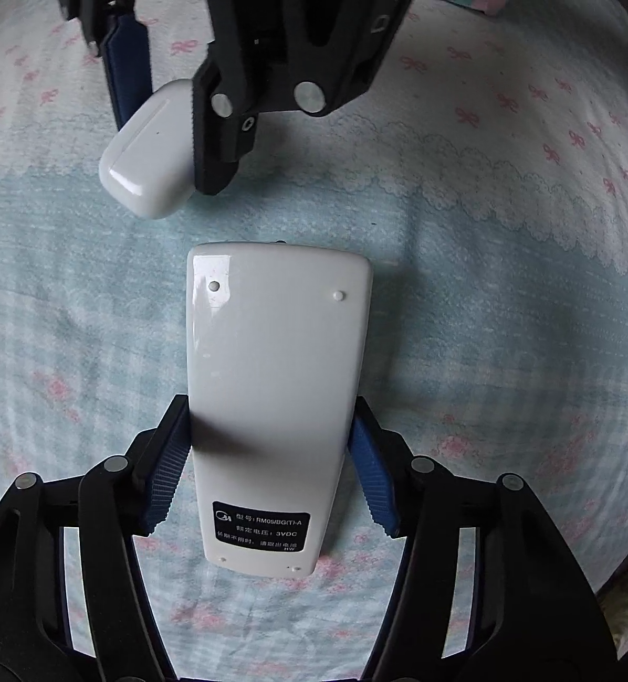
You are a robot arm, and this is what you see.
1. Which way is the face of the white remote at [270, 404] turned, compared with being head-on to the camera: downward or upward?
down
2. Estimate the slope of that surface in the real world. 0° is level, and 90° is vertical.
6 degrees
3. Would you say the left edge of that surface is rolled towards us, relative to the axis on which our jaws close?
no
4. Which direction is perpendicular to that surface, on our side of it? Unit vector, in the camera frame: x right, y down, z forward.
[-0.01, 0.22, -0.98]
